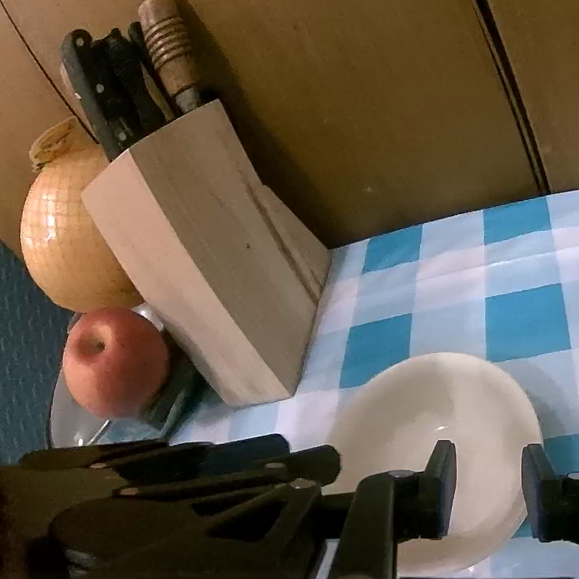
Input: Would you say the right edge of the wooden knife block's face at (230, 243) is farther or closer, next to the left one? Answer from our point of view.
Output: Farther.
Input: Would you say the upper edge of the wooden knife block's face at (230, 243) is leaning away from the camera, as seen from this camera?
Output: Yes.
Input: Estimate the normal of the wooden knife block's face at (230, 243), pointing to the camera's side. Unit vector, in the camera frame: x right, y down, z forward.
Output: (0.77, -0.23, -0.59)
